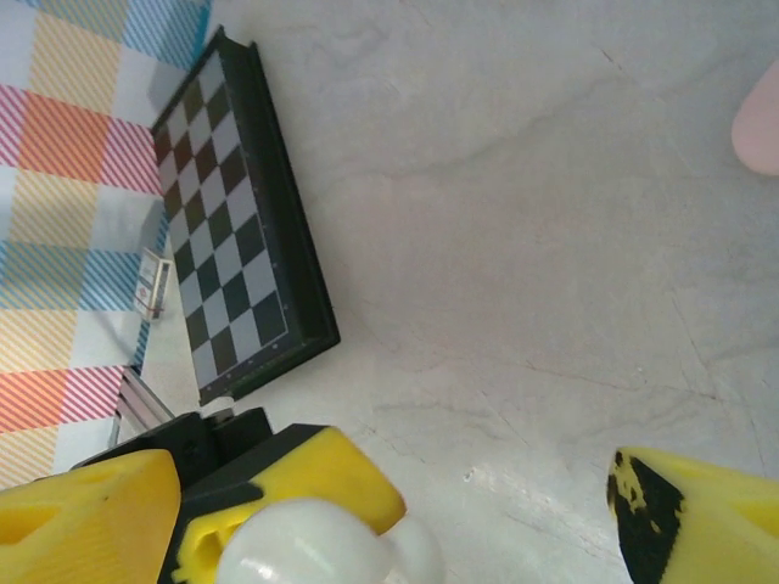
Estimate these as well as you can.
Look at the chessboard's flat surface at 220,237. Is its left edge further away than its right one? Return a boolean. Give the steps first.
Normal (right, down, forward): x=-0.64, y=-0.05, z=-0.77
Result: true
